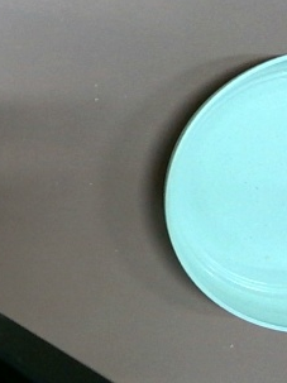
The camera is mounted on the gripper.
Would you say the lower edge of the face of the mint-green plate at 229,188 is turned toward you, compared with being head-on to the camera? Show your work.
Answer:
Normal (right, down, forward): (0.42, 0.32, -0.85)
Result: Nope
